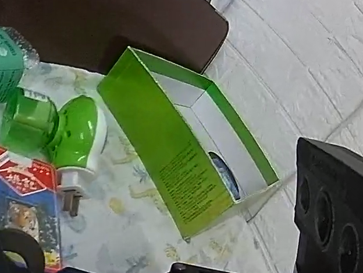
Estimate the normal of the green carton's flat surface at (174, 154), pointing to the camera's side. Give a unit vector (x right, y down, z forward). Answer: x=-0.45, y=0.00, z=-0.89
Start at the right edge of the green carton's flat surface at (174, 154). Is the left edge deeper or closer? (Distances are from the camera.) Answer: deeper
